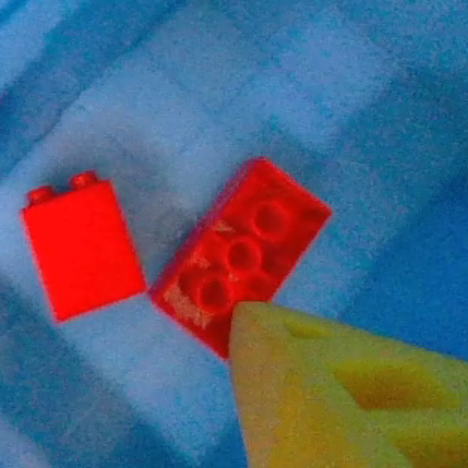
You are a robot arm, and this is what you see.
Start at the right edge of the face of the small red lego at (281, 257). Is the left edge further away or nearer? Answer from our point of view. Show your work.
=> Normal (right, down, forward): [0.28, 0.06, -0.96]
Result: nearer
